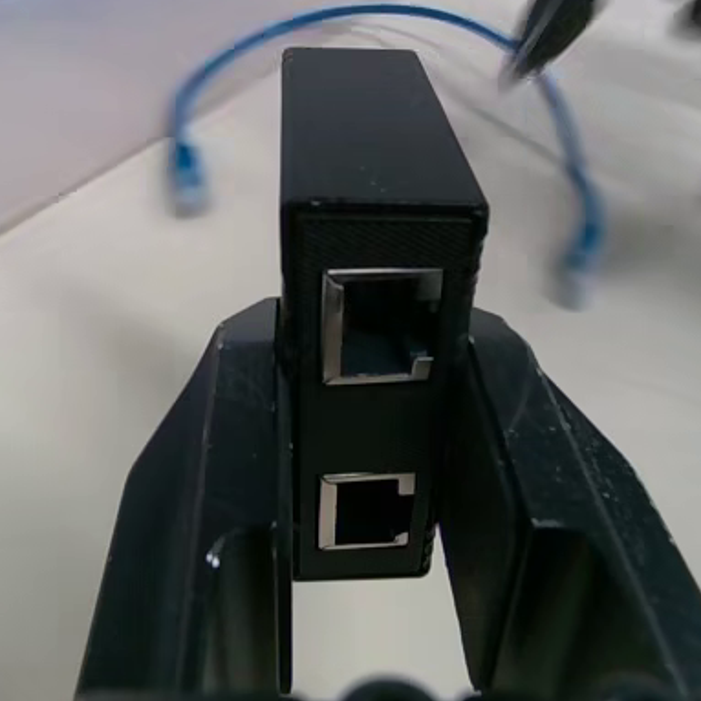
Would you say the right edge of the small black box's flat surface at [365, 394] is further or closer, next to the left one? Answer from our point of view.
Further
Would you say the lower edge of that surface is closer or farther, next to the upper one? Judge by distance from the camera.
Farther
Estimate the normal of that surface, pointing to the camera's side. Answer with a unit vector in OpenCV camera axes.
x=0.14, y=0.52, z=-0.84
